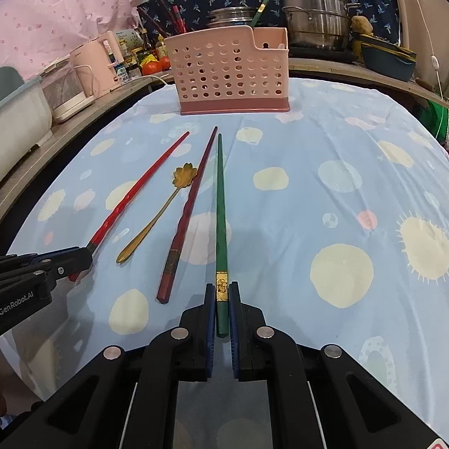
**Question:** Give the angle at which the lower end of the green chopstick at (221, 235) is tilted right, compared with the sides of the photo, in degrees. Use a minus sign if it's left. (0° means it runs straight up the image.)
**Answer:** 1

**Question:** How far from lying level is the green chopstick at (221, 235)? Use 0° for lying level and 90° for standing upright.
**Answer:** 4 deg

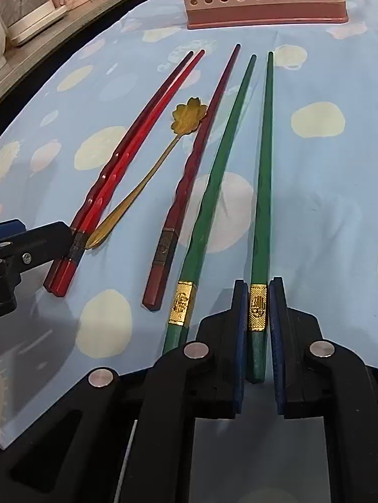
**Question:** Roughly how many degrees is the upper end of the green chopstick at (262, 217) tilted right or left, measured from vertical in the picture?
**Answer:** 3 deg right

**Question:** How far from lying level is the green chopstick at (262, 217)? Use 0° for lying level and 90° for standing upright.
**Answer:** 1 deg

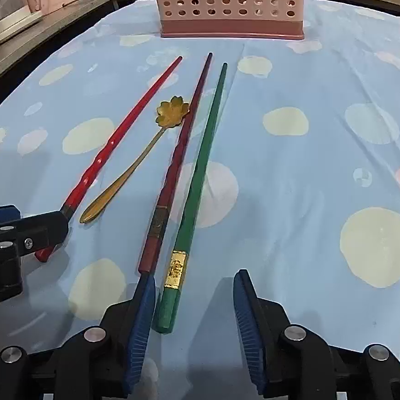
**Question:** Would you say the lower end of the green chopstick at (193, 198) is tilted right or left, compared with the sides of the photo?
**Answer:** Left

